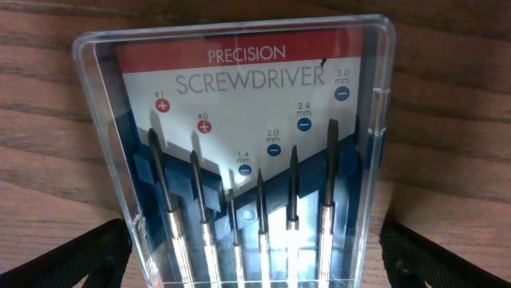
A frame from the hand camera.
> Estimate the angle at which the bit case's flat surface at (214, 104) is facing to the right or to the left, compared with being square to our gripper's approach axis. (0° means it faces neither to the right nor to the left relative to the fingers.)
2° left
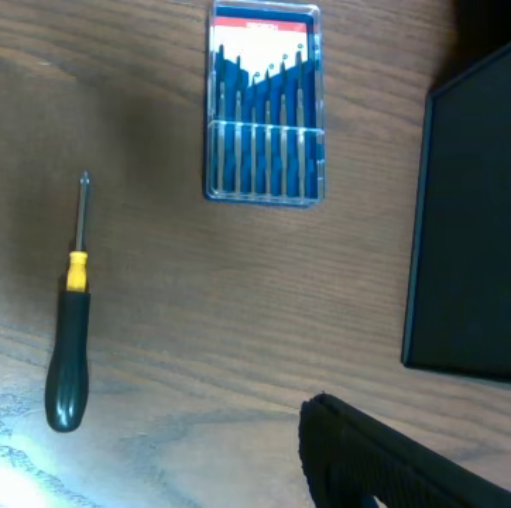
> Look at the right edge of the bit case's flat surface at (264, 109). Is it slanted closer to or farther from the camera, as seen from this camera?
Farther
